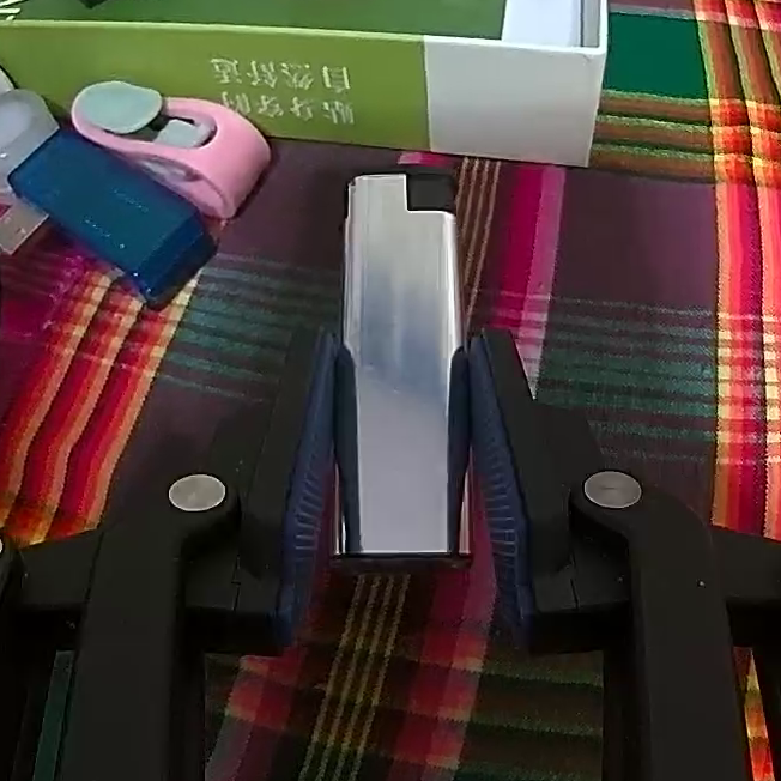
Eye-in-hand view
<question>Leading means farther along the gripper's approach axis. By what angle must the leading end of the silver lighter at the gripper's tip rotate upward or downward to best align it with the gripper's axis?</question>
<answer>Turn it 40 degrees down</answer>
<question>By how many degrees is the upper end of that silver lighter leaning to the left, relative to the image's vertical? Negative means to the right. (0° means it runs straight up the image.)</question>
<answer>0</answer>
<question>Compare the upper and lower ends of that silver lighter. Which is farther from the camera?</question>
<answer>Upper</answer>
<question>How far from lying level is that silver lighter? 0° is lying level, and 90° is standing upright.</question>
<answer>6 degrees</answer>
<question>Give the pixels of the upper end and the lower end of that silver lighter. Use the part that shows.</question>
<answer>(x=404, y=169) and (x=402, y=570)</answer>
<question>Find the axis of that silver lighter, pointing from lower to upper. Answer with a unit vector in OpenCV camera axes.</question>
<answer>(0.01, -0.95, 0.30)</answer>
